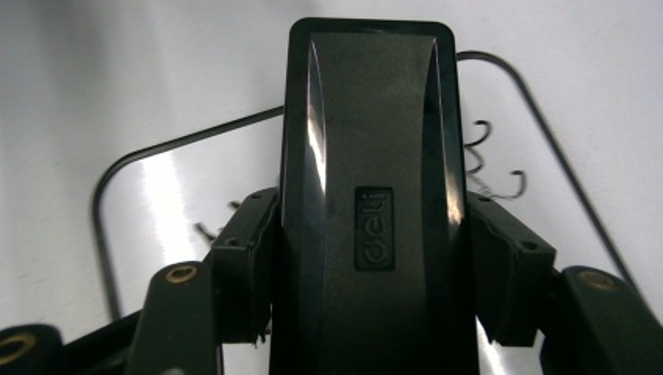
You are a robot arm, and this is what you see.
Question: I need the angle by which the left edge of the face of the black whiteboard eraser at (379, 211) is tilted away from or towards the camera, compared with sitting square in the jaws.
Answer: 1 degree away from the camera

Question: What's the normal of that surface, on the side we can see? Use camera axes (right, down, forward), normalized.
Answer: [-0.01, -0.20, -0.98]

